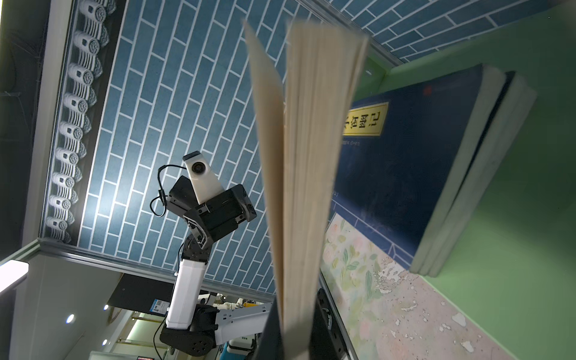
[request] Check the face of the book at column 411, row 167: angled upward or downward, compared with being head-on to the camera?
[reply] Upward.
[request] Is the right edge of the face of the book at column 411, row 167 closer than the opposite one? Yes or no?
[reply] Yes.
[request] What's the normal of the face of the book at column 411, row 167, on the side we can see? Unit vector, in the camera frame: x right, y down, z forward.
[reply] (-0.94, -0.23, -0.27)
